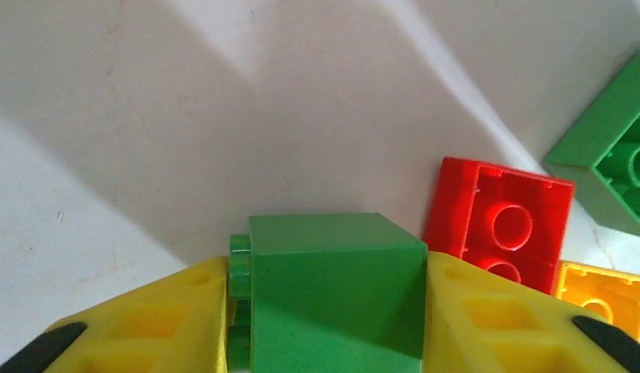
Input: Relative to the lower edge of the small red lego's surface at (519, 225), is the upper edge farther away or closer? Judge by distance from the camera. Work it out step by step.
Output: Normal (right, down, forward): (0.07, 0.14, -0.99)
Result: closer
